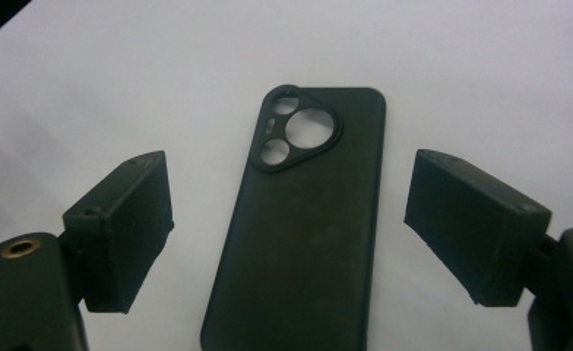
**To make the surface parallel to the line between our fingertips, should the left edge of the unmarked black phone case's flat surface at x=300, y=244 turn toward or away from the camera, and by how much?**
turn it toward the camera by 15 degrees

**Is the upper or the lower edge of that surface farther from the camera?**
upper

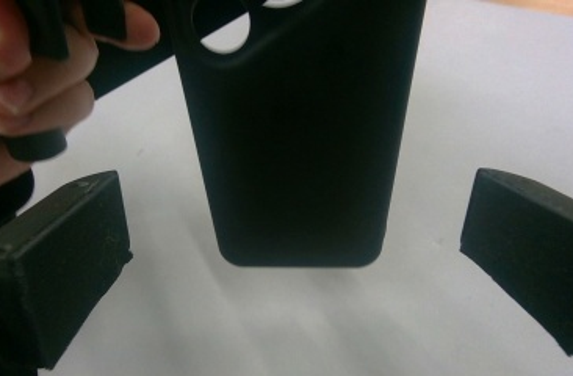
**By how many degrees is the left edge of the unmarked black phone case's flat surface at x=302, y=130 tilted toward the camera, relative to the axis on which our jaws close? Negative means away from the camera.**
-5

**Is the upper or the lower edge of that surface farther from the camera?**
lower

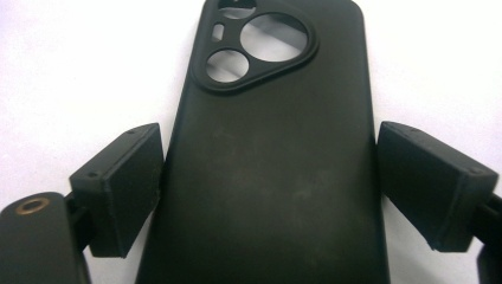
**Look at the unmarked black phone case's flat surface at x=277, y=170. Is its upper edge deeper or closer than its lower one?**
deeper

